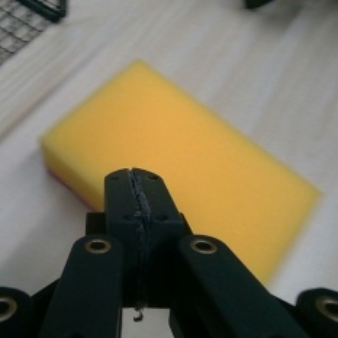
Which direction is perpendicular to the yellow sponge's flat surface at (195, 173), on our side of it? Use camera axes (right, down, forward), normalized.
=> [0.29, -0.42, -0.86]
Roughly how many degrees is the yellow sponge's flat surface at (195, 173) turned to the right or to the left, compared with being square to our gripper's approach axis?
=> 8° right
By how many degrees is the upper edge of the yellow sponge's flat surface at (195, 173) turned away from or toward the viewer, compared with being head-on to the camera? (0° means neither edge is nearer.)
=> 26° away
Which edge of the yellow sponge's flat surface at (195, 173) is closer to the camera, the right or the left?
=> left
